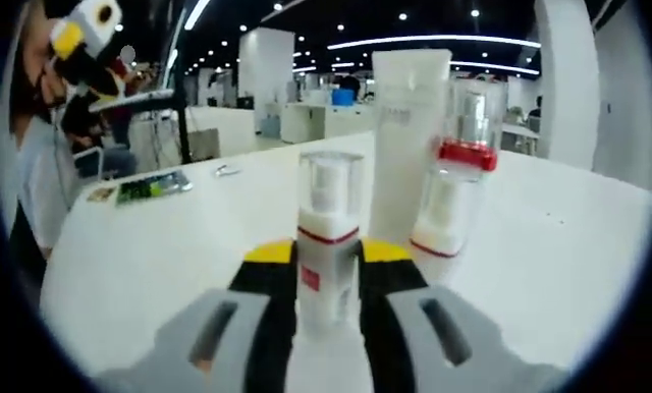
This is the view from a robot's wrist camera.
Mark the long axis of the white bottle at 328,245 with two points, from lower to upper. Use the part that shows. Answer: 321,336 and 333,152
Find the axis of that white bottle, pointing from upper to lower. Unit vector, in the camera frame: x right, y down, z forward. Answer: (-0.05, 0.96, 0.28)
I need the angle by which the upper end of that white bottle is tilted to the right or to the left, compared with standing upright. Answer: right by 2 degrees
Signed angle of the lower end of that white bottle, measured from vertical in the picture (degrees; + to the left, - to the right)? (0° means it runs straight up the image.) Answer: 4
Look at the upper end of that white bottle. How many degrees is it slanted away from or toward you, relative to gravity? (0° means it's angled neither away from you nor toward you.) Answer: away by 10 degrees
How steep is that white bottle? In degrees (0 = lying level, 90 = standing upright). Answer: 80 degrees
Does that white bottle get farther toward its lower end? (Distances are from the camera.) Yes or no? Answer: yes
